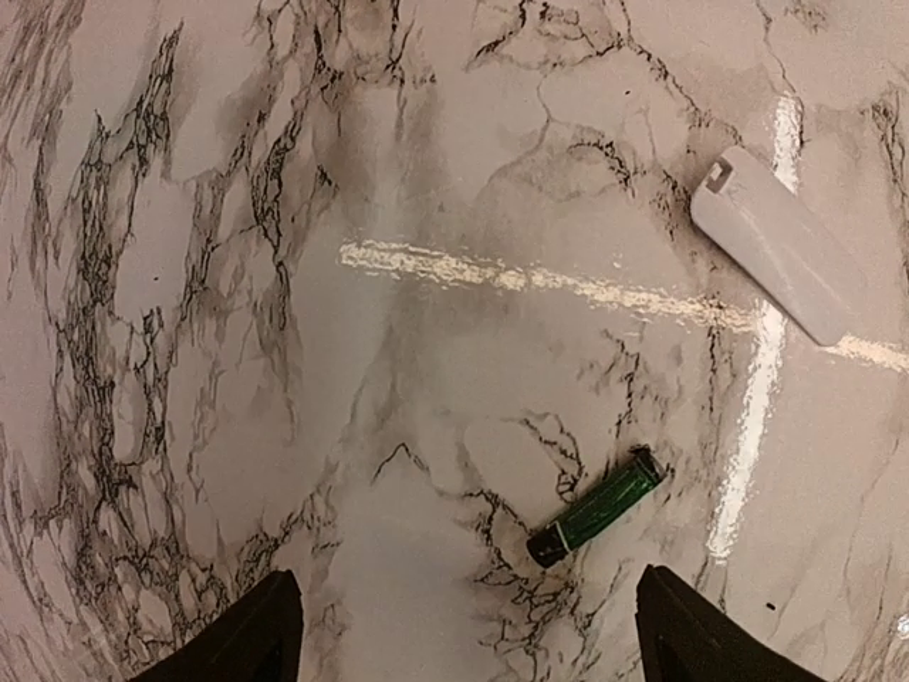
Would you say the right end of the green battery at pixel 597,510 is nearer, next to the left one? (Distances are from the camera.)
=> yes
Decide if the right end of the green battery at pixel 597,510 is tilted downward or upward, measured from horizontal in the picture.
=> up
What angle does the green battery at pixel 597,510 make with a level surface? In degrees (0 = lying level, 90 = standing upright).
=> 3°
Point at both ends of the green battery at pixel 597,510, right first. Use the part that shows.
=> 658,458 and 534,559
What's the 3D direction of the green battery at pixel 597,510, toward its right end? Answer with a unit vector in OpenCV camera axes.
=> x=0.73, y=-0.67, z=-0.14
